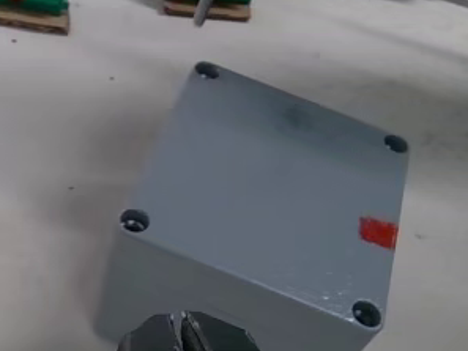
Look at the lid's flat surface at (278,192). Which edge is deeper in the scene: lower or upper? Upper.
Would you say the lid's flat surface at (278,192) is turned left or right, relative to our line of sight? Right.
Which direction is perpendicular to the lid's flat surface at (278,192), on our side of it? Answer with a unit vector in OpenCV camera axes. x=0.30, y=-0.68, z=-0.67
